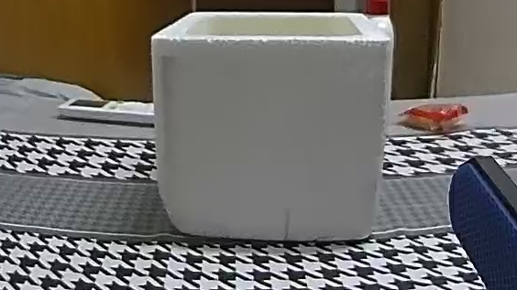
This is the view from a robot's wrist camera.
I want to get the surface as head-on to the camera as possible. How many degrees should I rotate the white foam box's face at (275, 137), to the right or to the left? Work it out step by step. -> Normal (right, down, forward): (-0.05, 0.34, -0.94)
Result: Turn it right by 2°
